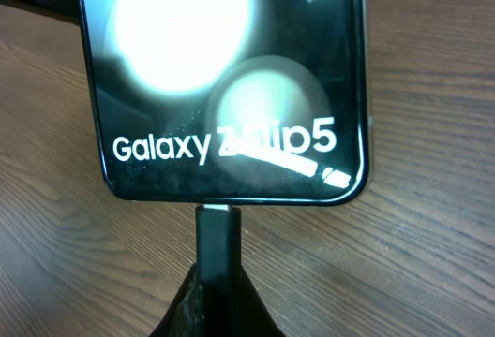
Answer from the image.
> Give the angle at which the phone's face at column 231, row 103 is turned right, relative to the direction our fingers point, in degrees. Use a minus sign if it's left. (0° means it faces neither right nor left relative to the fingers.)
-20
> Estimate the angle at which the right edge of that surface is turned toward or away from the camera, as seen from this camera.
19° toward
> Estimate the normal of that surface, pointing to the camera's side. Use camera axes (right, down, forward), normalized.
x=-0.27, y=0.14, z=-0.95
